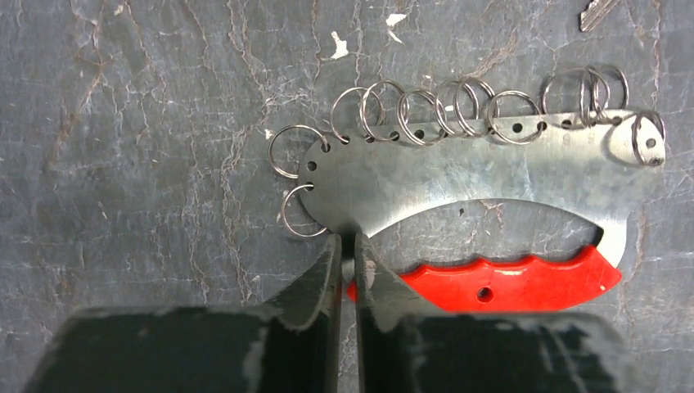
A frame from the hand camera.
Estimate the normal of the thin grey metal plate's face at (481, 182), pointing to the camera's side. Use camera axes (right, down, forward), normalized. x=-0.03, y=0.14, z=-0.99
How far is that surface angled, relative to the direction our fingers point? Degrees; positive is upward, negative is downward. 42
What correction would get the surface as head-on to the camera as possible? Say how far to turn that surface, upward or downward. turn it upward by 6°
